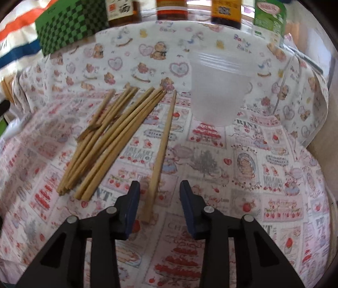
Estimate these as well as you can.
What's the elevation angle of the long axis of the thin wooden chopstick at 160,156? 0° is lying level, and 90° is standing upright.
0°.
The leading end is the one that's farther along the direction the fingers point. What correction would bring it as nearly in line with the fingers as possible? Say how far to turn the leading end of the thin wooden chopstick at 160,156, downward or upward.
Turn it downward by 36°.
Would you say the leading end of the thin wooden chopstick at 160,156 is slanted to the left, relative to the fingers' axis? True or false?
False.
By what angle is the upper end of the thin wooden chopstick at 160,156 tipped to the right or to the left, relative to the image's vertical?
To the right by 13°.
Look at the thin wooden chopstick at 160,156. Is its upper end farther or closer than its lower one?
Farther.
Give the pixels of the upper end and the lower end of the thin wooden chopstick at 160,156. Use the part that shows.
175,90 and 144,222
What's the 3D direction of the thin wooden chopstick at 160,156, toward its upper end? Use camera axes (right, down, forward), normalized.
x=0.15, y=-0.74, z=0.66
